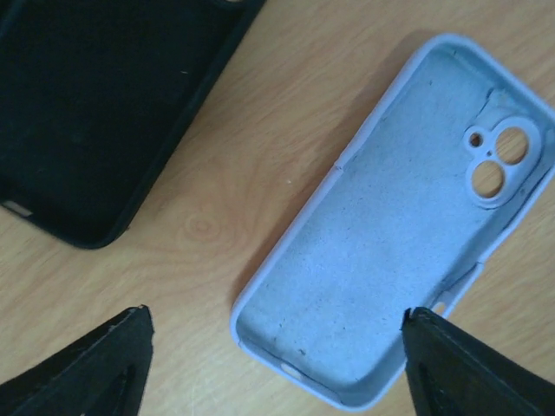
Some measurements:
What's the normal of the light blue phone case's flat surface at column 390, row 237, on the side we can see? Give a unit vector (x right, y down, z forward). [0.08, 0.13, -0.99]
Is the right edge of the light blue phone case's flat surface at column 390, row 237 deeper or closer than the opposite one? Deeper
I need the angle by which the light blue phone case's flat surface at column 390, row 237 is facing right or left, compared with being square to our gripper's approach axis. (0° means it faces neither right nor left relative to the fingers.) Right by 5 degrees
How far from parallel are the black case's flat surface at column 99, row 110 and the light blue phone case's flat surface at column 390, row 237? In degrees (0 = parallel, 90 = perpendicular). 2 degrees
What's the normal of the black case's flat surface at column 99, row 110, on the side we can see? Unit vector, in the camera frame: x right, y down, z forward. [0.11, 0.11, -0.99]
